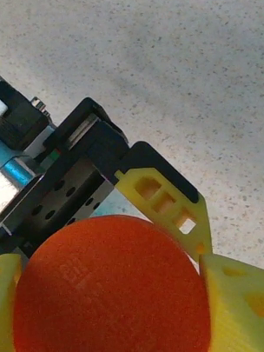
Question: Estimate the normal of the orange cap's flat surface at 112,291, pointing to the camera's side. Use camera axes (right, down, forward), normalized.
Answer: [0.01, -0.28, -0.96]

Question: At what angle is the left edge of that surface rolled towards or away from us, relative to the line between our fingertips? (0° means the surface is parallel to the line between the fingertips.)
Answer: 2 deg away from us

